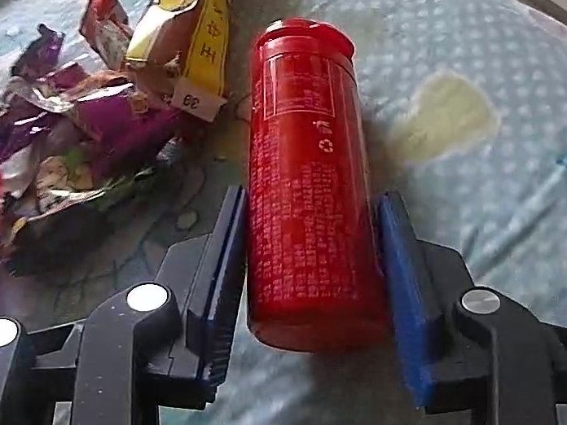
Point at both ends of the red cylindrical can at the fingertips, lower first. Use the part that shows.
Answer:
(321, 351) and (298, 18)
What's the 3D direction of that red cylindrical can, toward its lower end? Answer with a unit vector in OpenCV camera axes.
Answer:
x=0.03, y=0.87, z=-0.49
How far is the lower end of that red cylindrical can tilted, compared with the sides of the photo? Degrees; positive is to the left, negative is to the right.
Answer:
-4
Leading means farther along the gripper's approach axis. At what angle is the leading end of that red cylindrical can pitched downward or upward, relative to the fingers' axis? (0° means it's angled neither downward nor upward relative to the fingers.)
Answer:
31 deg up
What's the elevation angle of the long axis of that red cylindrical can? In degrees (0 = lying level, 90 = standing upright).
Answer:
1 deg
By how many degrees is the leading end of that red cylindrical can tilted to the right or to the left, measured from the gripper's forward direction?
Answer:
4 deg left
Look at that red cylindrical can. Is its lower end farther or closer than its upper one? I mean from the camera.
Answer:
closer
